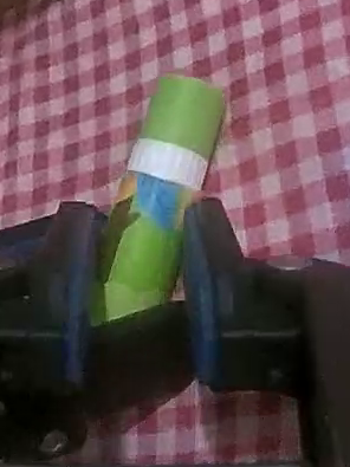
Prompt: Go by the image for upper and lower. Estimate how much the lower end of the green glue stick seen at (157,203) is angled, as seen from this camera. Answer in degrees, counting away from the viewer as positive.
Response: -37

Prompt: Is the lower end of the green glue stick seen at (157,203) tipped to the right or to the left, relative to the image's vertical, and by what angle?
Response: 16 degrees to the left.

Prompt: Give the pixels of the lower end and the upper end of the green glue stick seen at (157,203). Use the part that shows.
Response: (120,327) and (192,78)

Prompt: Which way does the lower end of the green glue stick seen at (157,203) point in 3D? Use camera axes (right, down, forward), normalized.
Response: (-0.21, 0.80, -0.57)

